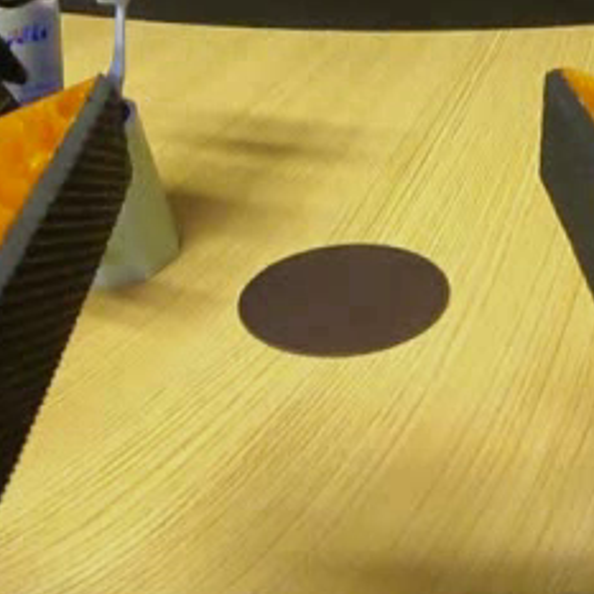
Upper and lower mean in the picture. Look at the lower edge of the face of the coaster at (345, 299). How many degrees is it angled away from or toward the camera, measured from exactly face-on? toward the camera by 44 deg
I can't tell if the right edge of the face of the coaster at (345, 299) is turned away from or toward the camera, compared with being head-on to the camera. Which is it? toward the camera
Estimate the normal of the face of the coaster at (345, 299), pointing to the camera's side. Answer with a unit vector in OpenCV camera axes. x=-0.17, y=-0.69, z=-0.70
